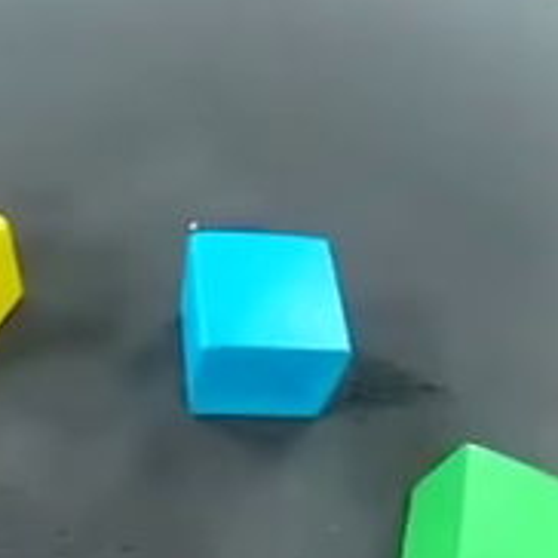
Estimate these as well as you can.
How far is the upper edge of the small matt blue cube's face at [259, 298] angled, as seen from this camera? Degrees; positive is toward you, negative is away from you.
-36
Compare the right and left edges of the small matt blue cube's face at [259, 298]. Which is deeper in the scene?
The right edge.
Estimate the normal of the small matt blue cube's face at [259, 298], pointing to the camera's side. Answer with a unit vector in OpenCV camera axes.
x=0.20, y=-0.60, z=-0.77
